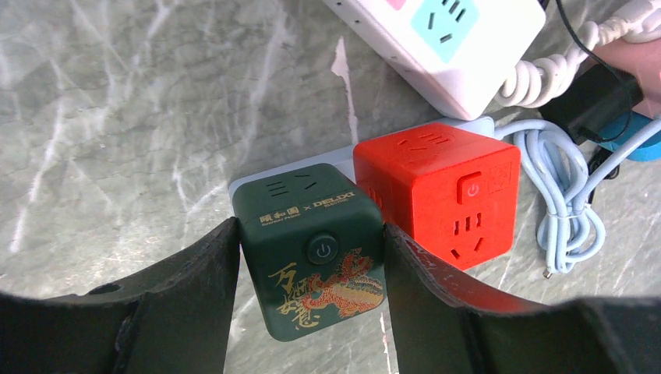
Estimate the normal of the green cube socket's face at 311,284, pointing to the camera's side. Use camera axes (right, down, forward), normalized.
[0.29, 0.34, -0.89]
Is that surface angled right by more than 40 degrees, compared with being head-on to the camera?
no
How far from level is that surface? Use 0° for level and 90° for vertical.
4 degrees
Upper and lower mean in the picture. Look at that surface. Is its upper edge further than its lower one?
no
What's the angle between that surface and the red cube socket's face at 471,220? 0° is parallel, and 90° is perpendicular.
2 degrees
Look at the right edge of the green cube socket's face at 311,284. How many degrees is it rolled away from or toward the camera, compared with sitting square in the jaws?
away by 17 degrees
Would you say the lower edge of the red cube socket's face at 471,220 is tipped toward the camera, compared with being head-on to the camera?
no
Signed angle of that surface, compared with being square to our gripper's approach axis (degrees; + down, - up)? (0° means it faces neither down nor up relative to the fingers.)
-30
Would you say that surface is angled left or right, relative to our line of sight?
right
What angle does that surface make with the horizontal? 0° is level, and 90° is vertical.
2 degrees
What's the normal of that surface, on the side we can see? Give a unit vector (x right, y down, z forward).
[0.33, 0.34, -0.88]
